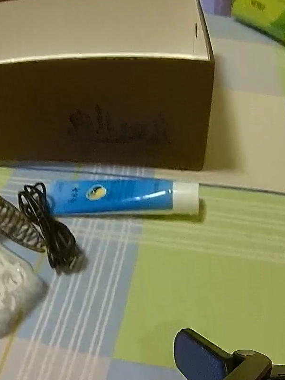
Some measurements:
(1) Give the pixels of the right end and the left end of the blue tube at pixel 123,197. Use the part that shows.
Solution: 198,198 and 48,197
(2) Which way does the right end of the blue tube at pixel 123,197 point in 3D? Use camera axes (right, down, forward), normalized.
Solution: [0.96, 0.00, -0.26]
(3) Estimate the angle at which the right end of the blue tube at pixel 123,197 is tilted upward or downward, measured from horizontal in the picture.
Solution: 0 deg.
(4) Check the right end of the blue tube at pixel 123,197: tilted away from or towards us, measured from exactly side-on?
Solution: Towards.
